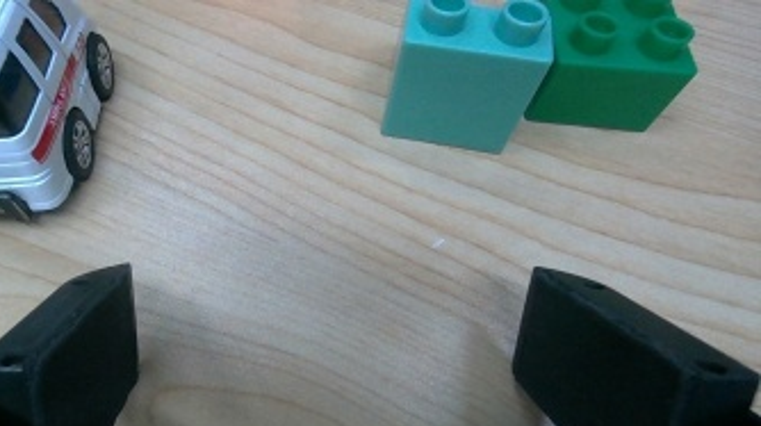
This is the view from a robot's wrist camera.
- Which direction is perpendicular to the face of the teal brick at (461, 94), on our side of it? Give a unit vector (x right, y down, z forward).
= [-0.10, 0.80, -0.59]
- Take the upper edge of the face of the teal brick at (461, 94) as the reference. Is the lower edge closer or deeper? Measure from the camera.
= Deeper.
